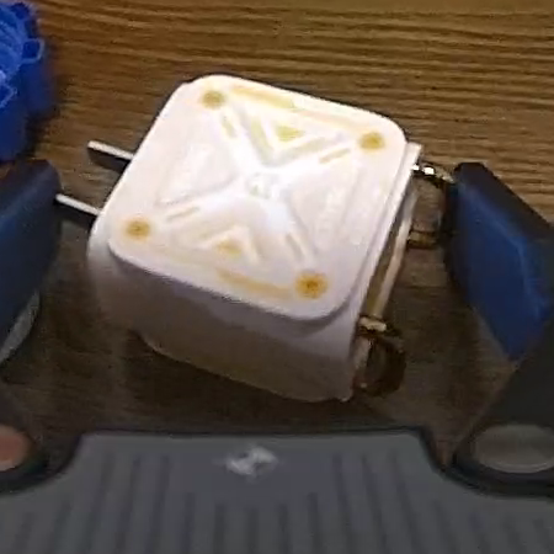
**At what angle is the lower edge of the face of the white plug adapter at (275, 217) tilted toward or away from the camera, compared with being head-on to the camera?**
29 degrees toward the camera

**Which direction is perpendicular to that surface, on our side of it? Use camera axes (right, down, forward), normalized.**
[-0.05, -0.42, -0.90]

